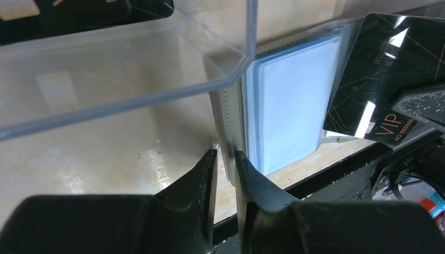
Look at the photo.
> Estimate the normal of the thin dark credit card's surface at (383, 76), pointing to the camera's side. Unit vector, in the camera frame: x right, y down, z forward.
x=-0.31, y=0.59, z=-0.74
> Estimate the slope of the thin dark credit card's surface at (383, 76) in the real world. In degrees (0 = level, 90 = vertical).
44°
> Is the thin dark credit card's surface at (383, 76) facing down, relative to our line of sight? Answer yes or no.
yes
